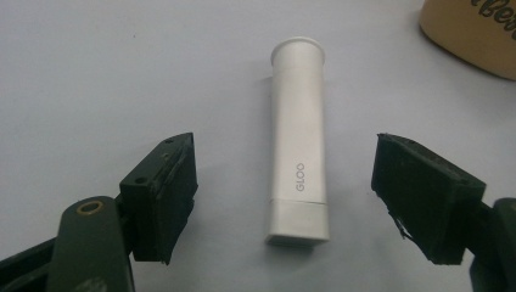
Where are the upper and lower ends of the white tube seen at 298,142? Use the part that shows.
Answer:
298,37 and 297,245
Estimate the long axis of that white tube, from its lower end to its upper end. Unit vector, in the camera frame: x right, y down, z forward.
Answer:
[0.08, -0.88, 0.47]
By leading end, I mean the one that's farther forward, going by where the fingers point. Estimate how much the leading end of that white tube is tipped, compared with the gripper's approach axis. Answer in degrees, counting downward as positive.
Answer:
-44
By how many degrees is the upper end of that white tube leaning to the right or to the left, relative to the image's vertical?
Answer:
0 deg
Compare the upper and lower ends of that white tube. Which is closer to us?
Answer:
the lower end
